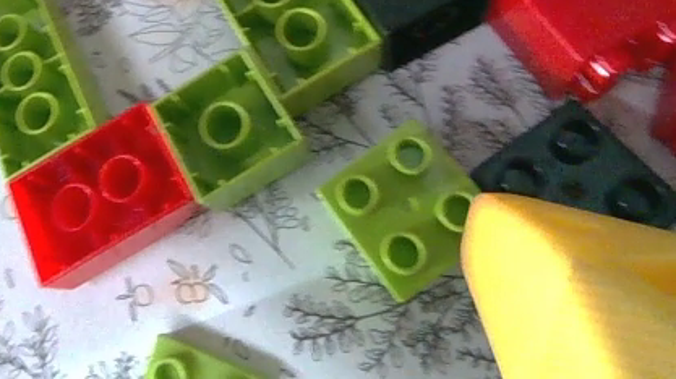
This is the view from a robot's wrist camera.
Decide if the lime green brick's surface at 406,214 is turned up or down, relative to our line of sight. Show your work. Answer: Normal (right, down, forward): x=-0.09, y=-0.18, z=-0.98
Result: Up
